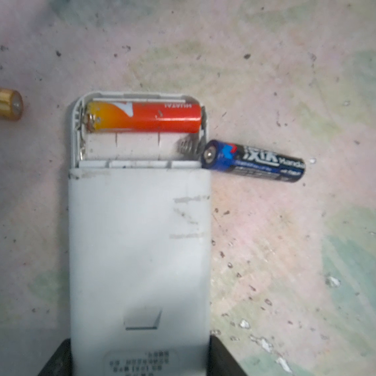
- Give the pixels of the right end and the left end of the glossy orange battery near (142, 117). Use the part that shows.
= (202, 118) and (82, 117)
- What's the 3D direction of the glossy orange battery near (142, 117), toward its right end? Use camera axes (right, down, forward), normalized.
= x=0.97, y=0.01, z=0.26
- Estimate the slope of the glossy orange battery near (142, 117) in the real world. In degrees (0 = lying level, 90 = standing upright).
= 1 deg
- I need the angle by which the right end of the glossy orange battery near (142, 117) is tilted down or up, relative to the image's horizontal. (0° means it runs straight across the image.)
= 0 deg
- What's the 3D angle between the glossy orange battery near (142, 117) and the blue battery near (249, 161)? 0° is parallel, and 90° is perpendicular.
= 10 deg
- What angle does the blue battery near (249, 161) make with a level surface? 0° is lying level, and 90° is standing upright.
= 6 deg
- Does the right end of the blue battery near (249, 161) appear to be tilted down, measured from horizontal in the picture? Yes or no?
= Yes
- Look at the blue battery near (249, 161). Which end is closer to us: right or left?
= Left
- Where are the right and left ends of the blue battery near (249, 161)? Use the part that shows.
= (304, 172) and (201, 151)
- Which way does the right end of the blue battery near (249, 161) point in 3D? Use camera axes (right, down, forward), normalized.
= x=0.94, y=0.17, z=0.31
